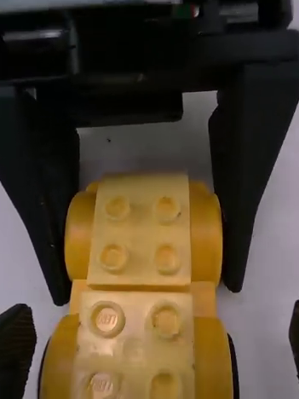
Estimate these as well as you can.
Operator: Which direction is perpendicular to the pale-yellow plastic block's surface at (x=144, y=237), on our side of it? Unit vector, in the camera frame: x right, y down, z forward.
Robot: [-0.04, -0.43, -0.90]
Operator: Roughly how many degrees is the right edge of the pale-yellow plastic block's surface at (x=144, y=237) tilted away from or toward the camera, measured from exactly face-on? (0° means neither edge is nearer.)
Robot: toward by 4 degrees
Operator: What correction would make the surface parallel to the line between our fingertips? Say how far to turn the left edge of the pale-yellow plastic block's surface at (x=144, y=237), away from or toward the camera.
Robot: 0 degrees
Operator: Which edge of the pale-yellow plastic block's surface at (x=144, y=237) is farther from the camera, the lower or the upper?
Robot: upper
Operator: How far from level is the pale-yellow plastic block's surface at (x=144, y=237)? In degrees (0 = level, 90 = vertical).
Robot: 2 degrees
